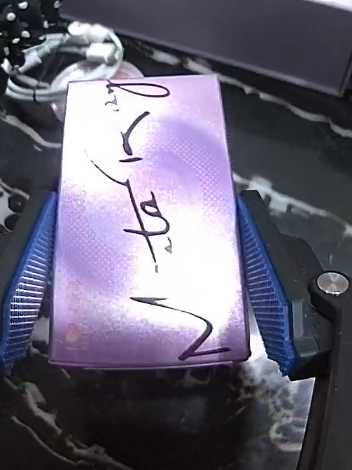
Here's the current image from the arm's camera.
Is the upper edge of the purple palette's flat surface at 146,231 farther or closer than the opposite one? farther
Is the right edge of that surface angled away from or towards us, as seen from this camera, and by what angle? 3° towards us
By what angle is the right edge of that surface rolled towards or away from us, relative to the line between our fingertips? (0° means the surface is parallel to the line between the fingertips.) 3° towards us
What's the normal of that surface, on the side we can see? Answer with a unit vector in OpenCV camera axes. x=0.00, y=-0.30, z=-0.95
